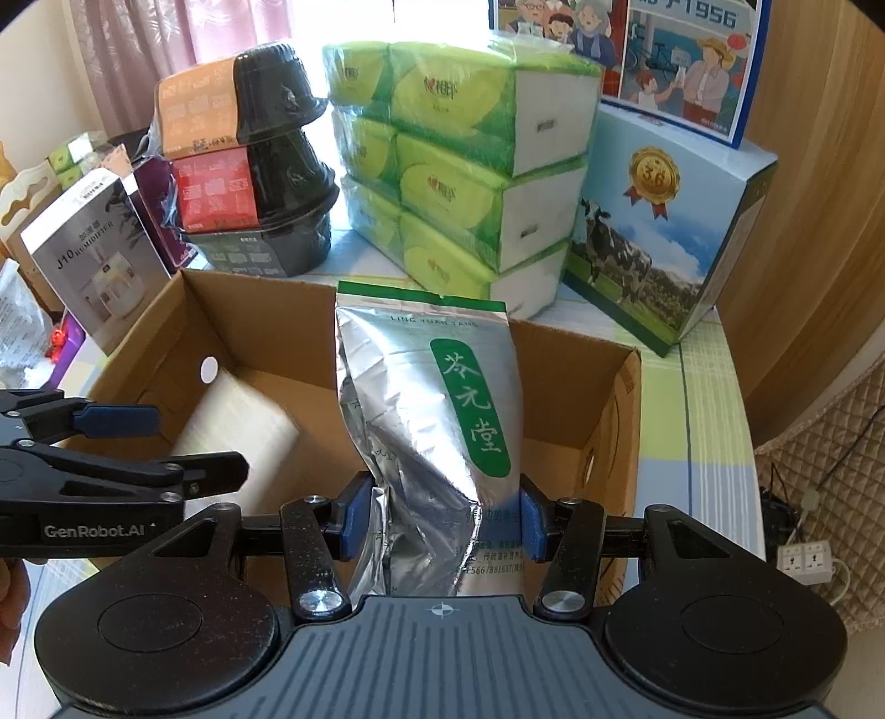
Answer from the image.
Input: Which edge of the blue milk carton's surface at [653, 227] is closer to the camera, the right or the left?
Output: right
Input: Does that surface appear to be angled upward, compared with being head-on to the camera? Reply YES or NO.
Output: NO
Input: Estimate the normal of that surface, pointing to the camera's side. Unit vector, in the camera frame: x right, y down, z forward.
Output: x=-0.77, y=0.51, z=-0.38
